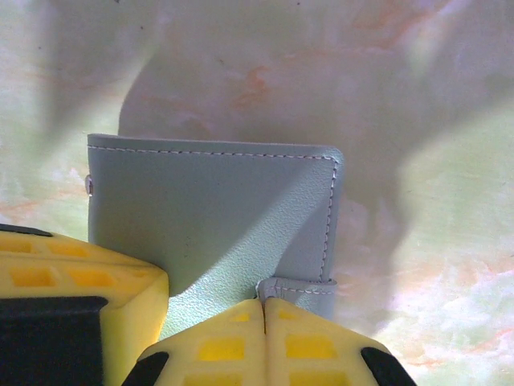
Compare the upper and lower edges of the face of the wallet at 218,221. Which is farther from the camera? Lower.
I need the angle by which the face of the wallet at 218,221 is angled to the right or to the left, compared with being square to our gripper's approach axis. Right by 1°.
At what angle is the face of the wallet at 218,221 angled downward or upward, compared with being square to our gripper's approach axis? Up by 12°.
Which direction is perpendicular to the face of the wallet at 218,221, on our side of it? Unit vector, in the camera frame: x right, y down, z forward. [0.00, 0.21, -0.98]
